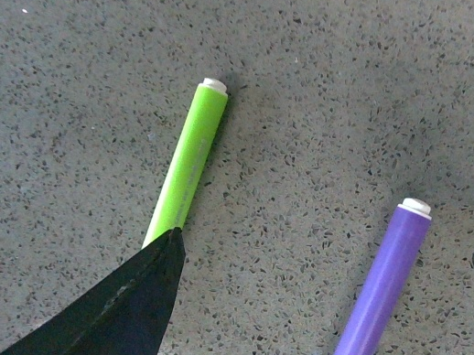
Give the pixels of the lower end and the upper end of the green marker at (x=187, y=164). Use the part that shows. (x=157, y=251) and (x=216, y=80)
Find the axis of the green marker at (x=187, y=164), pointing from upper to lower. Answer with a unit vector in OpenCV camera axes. [-0.32, 0.95, 0.03]
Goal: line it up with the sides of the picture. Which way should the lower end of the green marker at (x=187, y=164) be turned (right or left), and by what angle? Turn it right by 19 degrees.
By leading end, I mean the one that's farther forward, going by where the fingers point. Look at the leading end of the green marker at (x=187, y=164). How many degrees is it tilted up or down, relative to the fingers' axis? Up by 58 degrees.
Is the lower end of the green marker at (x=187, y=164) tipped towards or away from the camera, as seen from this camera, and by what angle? Away by 2 degrees.
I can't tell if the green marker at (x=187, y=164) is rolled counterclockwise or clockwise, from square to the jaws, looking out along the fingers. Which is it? Clockwise.
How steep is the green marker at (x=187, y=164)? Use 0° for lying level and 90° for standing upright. 2 degrees.
